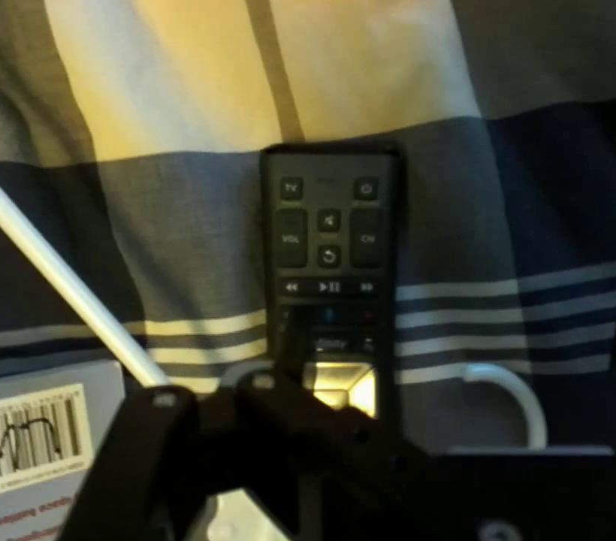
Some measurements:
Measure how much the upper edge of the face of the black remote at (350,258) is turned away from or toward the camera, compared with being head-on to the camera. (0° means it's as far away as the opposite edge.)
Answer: away by 1 degree
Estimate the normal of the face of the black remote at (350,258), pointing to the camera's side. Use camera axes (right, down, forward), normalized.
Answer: (-0.07, 0.00, -1.00)
